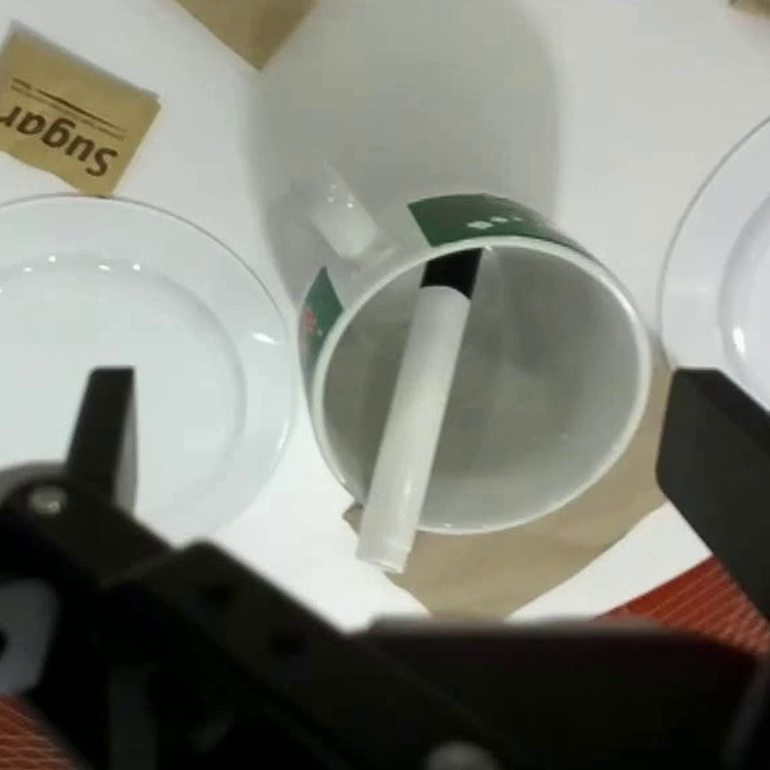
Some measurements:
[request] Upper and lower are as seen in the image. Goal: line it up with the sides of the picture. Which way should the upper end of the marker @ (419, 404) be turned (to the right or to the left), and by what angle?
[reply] Turn it 14 degrees to the left
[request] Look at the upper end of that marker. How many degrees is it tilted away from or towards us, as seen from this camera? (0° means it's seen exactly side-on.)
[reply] 16 degrees away from us
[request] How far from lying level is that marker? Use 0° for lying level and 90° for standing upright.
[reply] 40 degrees
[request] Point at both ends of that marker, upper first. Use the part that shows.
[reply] (459, 242) and (377, 569)
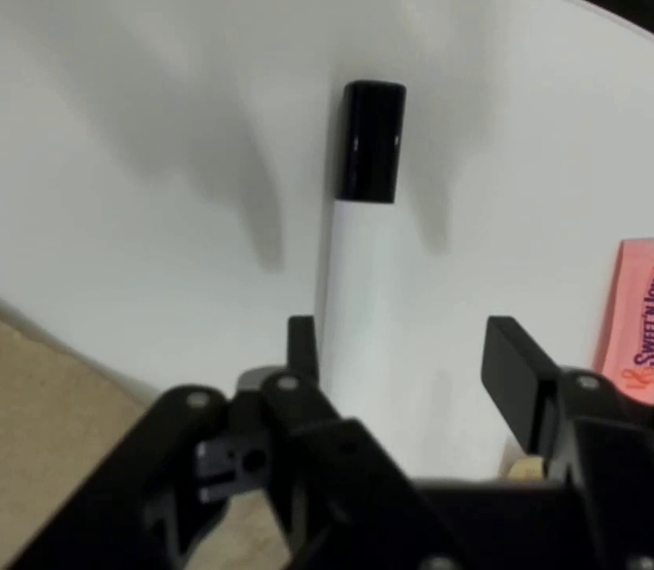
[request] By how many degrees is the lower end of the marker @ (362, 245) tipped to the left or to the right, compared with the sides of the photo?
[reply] 6 degrees to the left
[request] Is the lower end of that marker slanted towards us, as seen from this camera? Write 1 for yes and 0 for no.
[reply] 0
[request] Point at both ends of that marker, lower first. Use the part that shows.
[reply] (346, 402) and (378, 81)
